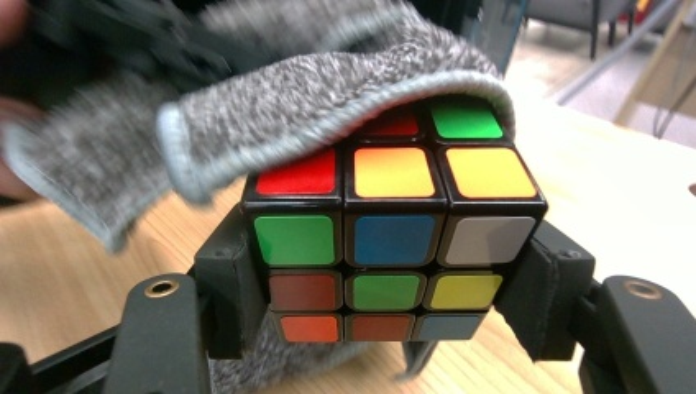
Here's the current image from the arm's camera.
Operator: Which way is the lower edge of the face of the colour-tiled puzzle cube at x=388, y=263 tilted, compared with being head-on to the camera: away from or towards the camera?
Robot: away from the camera
